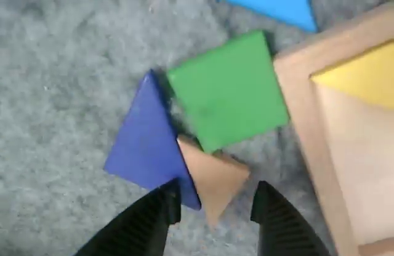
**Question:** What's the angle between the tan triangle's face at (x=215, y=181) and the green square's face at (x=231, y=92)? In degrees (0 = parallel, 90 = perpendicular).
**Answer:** 1°

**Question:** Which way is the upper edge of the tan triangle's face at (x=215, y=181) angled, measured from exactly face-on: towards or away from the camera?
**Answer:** Towards the camera

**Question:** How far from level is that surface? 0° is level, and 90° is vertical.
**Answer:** 2°

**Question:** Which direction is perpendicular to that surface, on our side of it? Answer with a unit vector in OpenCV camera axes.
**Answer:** (-0.03, 0.44, -0.90)

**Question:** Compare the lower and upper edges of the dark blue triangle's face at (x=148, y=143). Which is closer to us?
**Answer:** The upper edge

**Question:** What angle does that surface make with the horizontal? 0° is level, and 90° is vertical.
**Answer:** 2°

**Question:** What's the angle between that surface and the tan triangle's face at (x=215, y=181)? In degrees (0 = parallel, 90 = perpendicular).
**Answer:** 1°

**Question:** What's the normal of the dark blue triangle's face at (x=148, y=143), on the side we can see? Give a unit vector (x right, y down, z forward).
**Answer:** (-0.05, 0.43, -0.90)

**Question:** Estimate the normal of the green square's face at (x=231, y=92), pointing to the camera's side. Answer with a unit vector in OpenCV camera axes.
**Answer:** (-0.02, 0.42, -0.91)

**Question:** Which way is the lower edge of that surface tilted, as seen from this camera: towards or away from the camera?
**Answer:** Away from the camera

